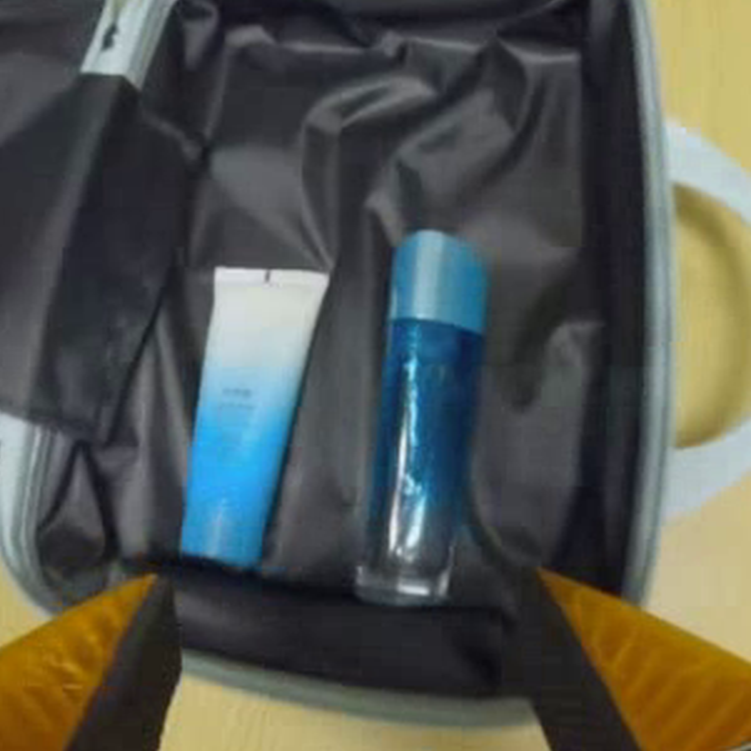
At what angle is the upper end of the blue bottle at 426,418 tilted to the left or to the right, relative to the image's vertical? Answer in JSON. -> {"direction": "right", "degrees": 6}
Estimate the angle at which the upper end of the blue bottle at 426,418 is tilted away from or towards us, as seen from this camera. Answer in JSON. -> {"direction": "away", "degrees": 1}
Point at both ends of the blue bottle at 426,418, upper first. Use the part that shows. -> 443,231 and 404,604
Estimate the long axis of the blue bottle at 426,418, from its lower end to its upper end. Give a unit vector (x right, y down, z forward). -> (0.09, -0.99, 0.07)
